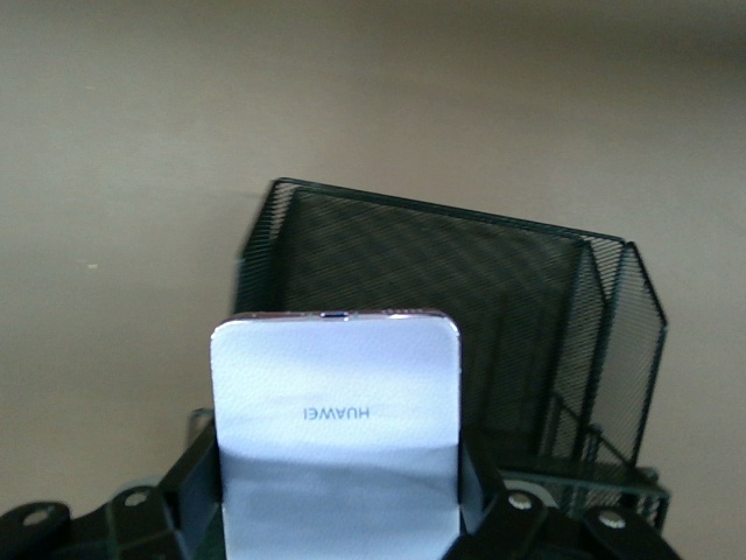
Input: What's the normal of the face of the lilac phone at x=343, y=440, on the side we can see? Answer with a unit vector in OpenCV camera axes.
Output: [0.02, 0.10, -0.99]
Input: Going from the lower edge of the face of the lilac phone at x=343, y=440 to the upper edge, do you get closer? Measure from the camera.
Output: Yes.
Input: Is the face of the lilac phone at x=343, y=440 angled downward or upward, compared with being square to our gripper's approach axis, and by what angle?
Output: 0 degrees.
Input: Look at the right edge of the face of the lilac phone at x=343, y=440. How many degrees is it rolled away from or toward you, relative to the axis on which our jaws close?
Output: 1 degree away from me.
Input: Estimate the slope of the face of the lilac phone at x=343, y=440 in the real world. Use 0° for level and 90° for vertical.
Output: 1 degree.
